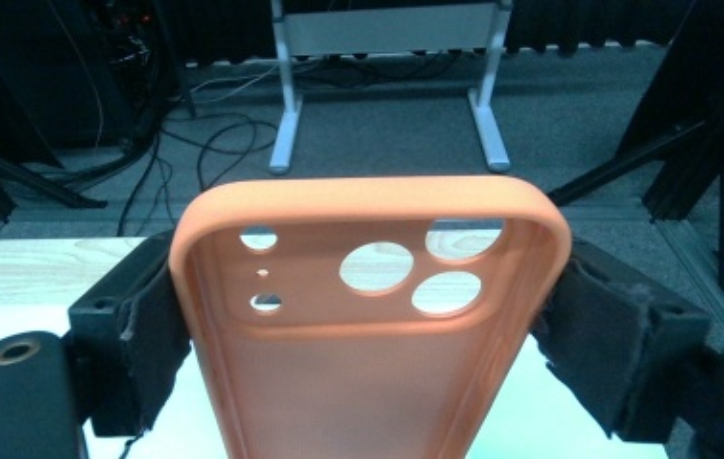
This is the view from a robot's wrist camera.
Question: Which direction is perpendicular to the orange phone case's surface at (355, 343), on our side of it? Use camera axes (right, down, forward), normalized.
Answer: (0.12, 0.53, -0.84)

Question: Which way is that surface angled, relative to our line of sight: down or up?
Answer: Down.

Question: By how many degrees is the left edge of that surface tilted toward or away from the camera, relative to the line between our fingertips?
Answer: 1 degree toward.

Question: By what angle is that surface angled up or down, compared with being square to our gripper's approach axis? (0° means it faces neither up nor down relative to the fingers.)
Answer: 14 degrees down.

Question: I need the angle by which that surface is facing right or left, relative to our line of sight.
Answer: 8 degrees right.

